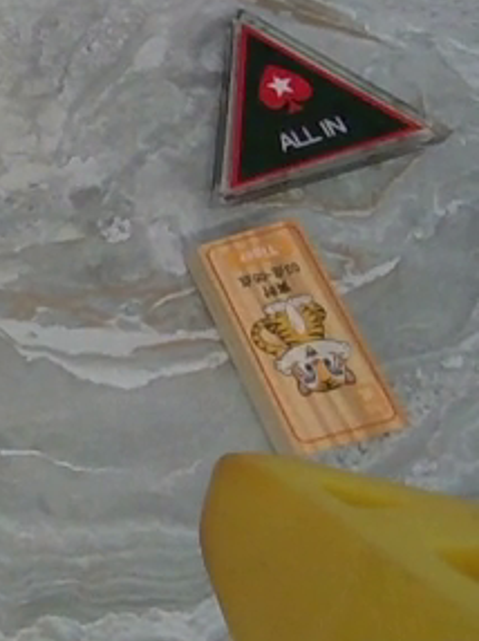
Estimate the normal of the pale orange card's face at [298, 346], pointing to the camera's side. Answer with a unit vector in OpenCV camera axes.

x=0.25, y=-0.25, z=-0.94

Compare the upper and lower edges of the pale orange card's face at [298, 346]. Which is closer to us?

Lower.

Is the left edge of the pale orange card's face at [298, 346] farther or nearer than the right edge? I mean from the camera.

Nearer.

